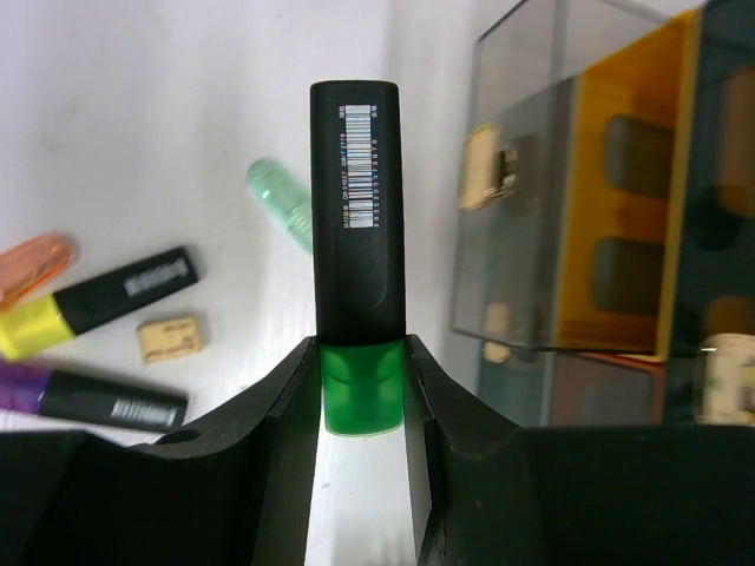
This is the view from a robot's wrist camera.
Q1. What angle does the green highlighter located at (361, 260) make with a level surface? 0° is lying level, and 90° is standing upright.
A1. 8°

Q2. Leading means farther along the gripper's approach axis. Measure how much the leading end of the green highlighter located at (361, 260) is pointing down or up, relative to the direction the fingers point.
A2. up by 51°

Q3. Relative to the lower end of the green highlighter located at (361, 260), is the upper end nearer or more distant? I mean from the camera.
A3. nearer

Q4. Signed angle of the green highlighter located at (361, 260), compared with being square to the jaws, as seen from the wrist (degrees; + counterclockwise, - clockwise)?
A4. 0

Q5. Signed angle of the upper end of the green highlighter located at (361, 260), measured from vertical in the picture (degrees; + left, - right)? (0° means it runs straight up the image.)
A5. 1

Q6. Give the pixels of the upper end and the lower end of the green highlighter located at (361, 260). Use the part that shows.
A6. (358, 81) and (364, 433)

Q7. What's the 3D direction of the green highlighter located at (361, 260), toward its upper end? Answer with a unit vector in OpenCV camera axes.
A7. [-0.01, -0.98, -0.18]

